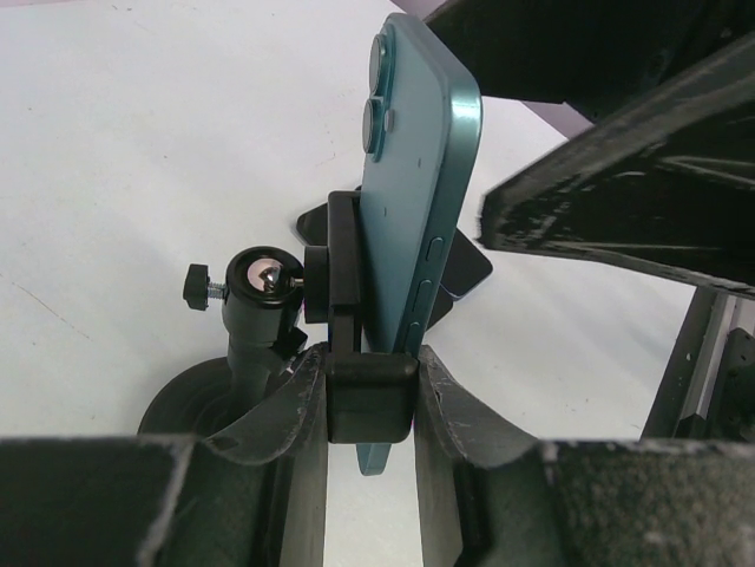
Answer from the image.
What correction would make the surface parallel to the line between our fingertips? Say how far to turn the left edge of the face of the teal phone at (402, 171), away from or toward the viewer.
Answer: turn it 74° toward the viewer
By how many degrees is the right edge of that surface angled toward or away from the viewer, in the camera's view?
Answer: 72° toward
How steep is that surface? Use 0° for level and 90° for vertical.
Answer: 83°
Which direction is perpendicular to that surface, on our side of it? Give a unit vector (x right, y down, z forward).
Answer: [-0.96, 0.00, -0.26]
